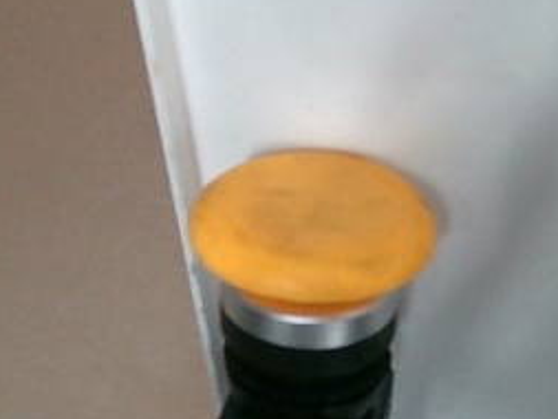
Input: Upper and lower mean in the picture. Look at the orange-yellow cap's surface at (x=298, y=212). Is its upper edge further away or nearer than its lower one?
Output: Further away
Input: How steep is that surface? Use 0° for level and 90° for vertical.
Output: 68°
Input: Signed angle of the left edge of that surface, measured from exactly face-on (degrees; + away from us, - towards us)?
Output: 2
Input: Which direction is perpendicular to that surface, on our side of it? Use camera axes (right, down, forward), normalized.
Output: (-0.05, -0.61, -0.79)
